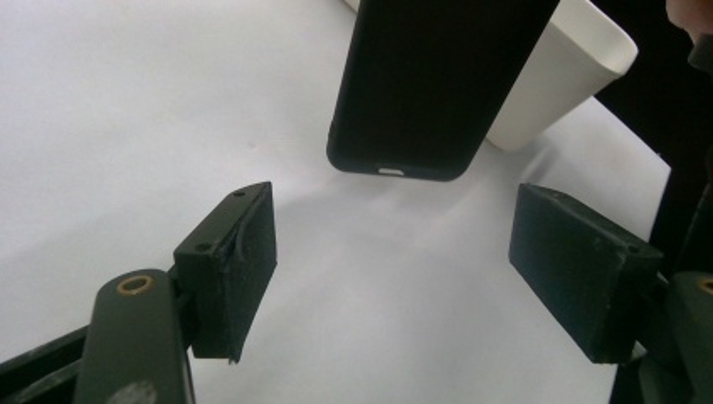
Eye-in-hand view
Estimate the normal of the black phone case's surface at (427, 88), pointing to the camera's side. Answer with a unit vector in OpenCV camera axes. x=0.12, y=0.65, z=-0.75
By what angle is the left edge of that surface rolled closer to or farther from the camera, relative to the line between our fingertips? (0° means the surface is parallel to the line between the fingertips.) Closer by 7 degrees.
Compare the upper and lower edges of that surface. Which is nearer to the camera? Upper.
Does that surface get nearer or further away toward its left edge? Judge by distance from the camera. Nearer.
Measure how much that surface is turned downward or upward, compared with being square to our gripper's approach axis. Down by 24 degrees.
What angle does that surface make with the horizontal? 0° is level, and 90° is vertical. 72 degrees.
